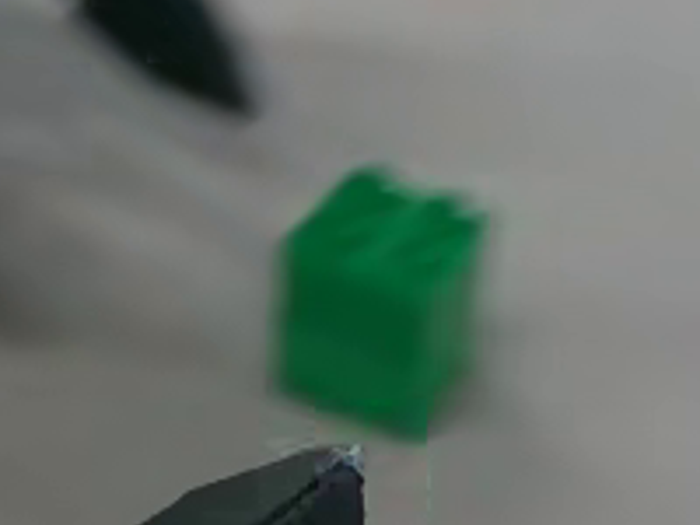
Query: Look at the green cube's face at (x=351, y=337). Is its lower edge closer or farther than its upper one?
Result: Farther.
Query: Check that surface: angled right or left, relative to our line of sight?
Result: Left.
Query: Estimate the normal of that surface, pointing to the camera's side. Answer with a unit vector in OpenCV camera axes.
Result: [-0.41, 0.52, -0.75]
